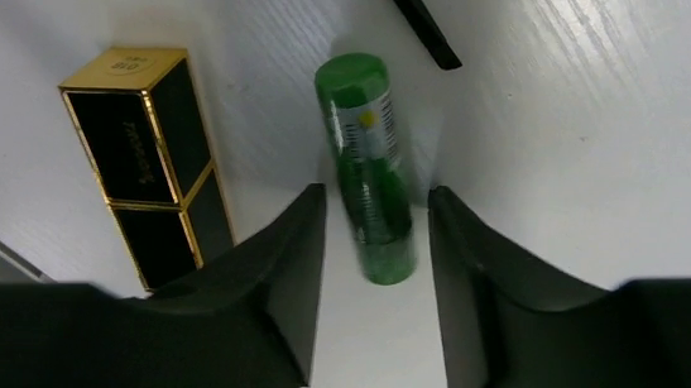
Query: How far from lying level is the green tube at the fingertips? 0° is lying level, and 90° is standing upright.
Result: 0 degrees.
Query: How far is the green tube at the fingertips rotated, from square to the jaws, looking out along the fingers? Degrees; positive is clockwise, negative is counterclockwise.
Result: -10
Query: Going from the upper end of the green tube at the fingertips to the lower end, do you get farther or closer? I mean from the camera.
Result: Farther.
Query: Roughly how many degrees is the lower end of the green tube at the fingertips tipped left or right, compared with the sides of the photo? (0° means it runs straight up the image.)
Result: 13 degrees right.
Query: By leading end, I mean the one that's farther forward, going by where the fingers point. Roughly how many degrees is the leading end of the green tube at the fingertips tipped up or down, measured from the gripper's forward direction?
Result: 73 degrees up.
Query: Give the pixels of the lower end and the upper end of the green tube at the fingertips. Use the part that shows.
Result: (397, 283) and (343, 54)
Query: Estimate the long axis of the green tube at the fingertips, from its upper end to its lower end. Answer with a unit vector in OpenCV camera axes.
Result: x=0.22, y=0.75, z=0.62
